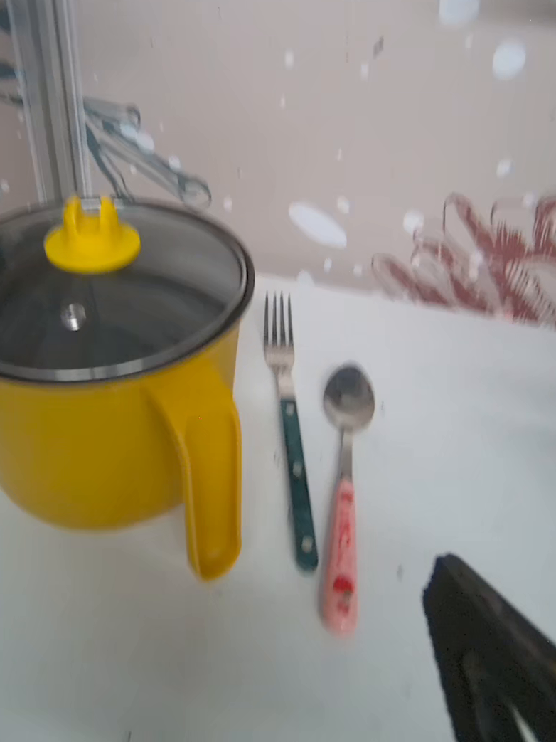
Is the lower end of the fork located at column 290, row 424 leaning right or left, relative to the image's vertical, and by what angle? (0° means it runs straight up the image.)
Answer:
7° right.
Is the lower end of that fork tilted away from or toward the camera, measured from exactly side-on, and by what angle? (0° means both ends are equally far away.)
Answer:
48° toward.
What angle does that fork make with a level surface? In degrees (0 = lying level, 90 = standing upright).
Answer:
2°.
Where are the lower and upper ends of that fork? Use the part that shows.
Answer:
column 309, row 571 and column 273, row 293
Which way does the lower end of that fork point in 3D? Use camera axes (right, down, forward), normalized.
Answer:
(0.07, 0.64, -0.77)
